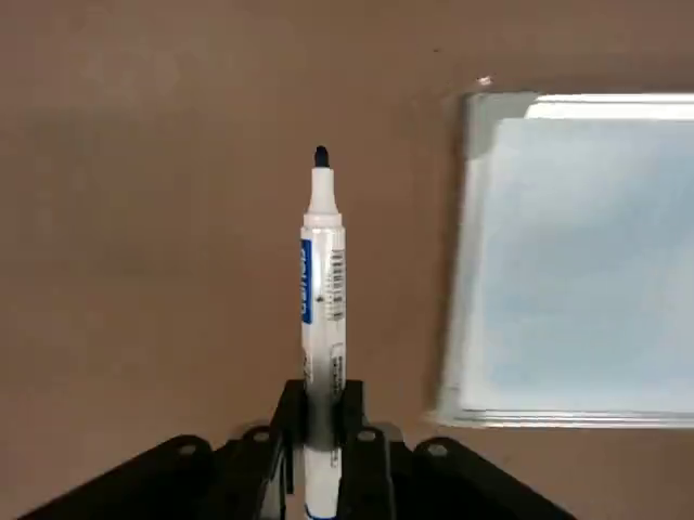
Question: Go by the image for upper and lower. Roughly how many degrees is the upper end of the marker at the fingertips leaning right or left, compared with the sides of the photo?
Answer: 0 degrees

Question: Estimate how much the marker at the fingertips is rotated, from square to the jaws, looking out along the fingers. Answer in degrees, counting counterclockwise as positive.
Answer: -1

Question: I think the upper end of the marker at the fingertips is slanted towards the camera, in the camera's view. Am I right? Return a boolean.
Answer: true

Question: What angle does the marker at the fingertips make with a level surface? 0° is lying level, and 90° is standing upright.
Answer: 16 degrees

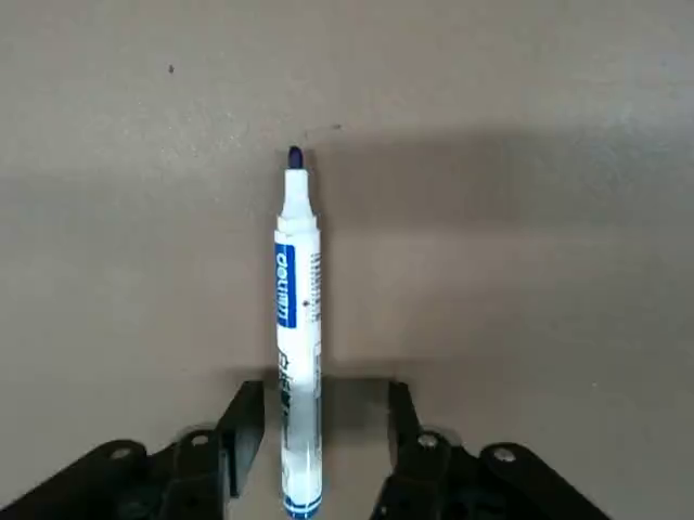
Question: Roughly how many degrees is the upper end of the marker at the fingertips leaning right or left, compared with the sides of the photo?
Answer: 1 degree left

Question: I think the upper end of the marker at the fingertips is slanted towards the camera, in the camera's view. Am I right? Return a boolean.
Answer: true

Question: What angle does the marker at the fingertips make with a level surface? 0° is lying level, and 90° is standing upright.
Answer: 2 degrees

